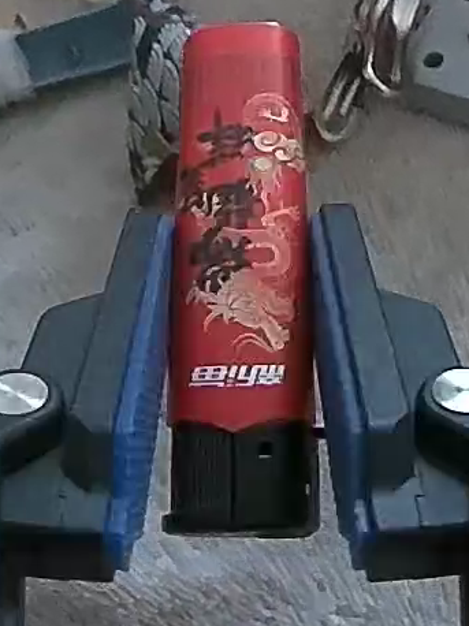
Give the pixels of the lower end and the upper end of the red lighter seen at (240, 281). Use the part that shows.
(241, 537) and (240, 22)
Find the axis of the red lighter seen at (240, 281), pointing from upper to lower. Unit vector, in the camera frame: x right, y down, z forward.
(0.00, 0.93, -0.37)
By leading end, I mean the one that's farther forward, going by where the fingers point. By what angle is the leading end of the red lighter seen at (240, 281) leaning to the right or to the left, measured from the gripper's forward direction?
0 deg
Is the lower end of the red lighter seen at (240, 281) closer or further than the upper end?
Closer
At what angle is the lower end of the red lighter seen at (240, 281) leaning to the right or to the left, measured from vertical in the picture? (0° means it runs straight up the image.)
0 deg
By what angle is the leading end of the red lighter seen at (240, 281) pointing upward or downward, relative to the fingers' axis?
33 deg up
